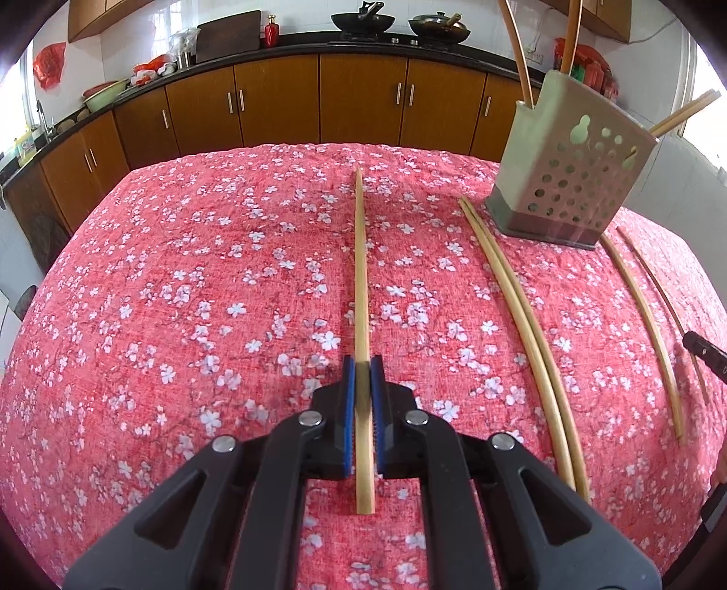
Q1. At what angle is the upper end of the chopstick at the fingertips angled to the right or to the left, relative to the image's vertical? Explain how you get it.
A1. Ends: upper column 359, row 168; lower column 365, row 514
Result: To the left by 1 degree.

